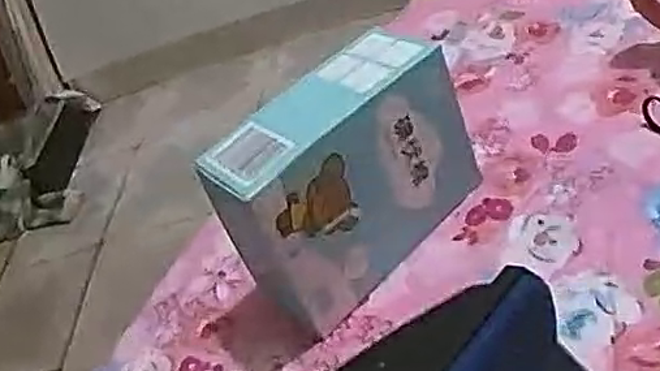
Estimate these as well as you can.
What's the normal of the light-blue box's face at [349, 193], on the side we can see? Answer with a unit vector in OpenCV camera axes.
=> x=0.58, y=0.25, z=-0.78
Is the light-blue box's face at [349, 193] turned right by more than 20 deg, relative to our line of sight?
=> Yes
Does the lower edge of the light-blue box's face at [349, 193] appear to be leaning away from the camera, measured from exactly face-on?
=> Yes
